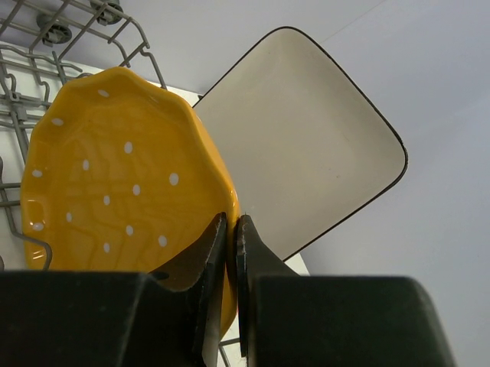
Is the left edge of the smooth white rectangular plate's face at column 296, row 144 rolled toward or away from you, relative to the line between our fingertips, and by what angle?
22 degrees away.

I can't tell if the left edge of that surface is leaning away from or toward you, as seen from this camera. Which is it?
Away.

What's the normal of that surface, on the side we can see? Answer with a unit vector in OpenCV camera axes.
x=-0.37, y=-0.01, z=-0.93

